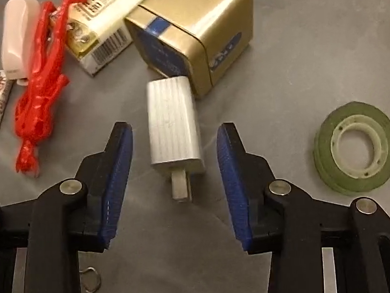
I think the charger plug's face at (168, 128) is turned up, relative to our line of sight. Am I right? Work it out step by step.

Normal (right, down, forward): x=-0.14, y=-0.30, z=-0.94
Result: yes

